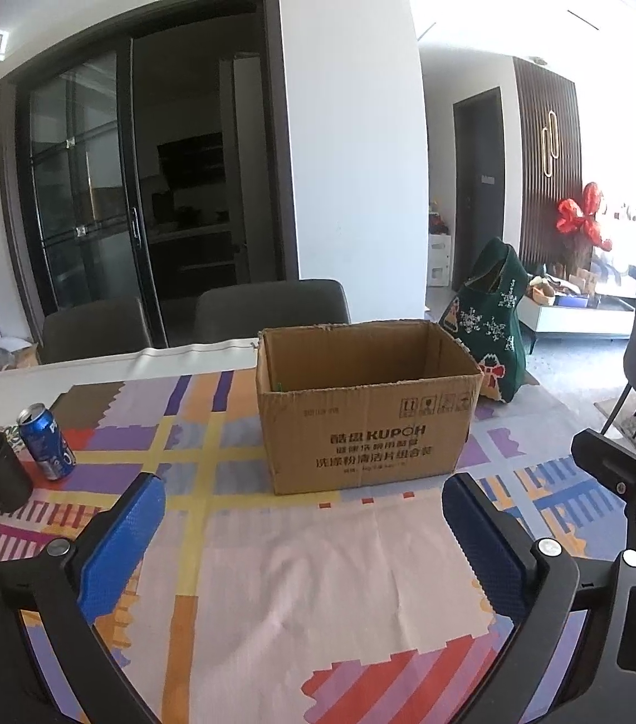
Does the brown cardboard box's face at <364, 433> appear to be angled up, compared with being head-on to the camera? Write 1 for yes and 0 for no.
0
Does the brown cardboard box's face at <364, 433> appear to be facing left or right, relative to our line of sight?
Right
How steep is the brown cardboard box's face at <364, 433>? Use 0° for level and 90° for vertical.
89°
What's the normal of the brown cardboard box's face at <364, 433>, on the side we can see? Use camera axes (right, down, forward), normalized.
(0.10, 0.50, -0.86)
